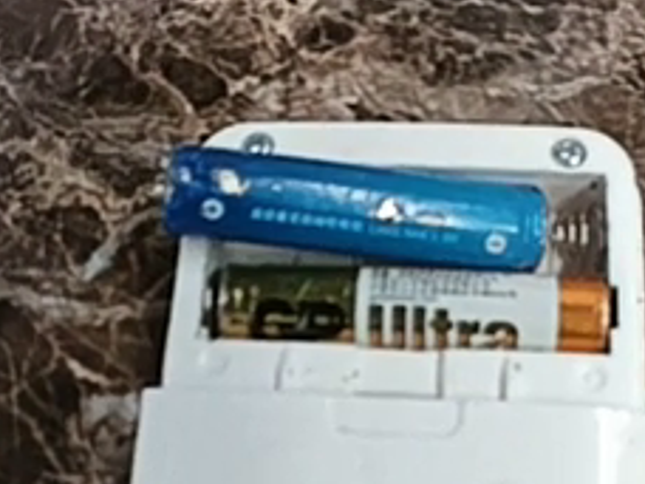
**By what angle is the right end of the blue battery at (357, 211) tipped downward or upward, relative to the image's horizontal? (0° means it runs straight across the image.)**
downward by 7 degrees

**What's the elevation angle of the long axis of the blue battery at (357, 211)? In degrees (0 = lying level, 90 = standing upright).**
8 degrees

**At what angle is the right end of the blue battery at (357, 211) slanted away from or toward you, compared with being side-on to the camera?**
toward me by 1 degree

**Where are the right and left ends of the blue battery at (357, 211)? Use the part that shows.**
(546, 237) and (168, 191)

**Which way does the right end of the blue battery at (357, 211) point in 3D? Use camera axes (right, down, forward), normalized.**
x=0.99, y=0.12, z=-0.05

